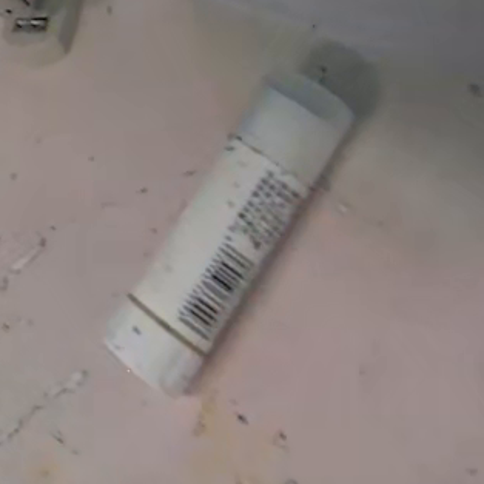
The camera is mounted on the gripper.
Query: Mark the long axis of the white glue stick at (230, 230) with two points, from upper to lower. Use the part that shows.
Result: (321, 85) and (138, 375)
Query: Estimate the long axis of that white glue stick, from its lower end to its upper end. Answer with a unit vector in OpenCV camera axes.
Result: (0.56, -0.83, 0.03)
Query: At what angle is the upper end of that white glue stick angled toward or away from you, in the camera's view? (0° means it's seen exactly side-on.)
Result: away by 2°
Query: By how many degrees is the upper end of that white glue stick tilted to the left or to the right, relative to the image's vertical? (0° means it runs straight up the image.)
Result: right by 32°
